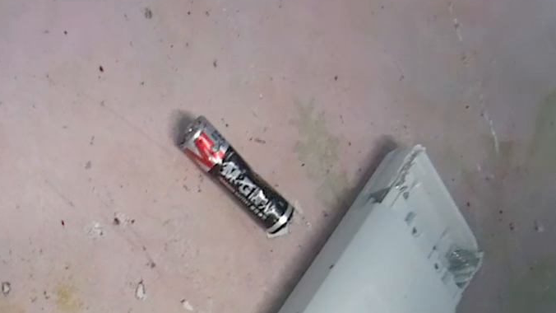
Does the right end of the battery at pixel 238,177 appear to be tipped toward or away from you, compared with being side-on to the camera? away from me
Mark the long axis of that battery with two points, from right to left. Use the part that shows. 289,227 and 186,128
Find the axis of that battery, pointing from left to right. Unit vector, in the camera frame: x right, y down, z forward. [0.68, 0.64, 0.35]
